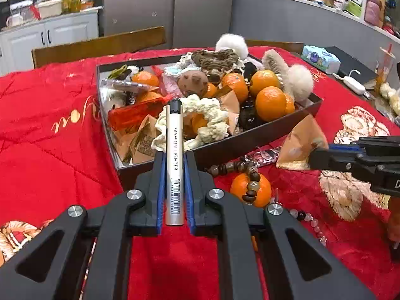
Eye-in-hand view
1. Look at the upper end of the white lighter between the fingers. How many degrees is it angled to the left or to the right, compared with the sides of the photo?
0 degrees
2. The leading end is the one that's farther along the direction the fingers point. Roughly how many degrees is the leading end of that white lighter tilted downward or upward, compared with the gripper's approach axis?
up by 45 degrees
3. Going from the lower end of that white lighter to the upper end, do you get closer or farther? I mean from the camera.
farther
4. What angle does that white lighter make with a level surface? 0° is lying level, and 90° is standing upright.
26 degrees
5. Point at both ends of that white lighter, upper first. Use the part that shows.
(174, 98) and (175, 225)
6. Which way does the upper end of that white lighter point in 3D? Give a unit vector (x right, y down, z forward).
[-0.05, -0.96, 0.29]
